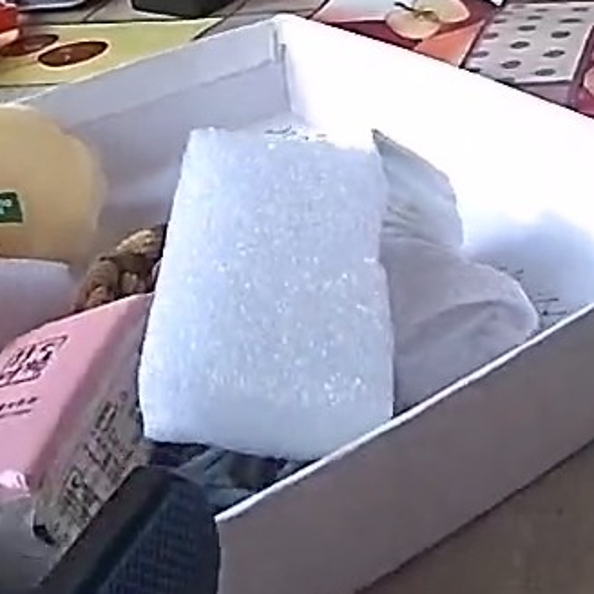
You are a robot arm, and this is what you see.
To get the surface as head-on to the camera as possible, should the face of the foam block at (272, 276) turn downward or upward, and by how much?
turn it down by 49°
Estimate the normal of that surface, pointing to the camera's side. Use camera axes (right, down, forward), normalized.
[0.05, -0.74, -0.67]
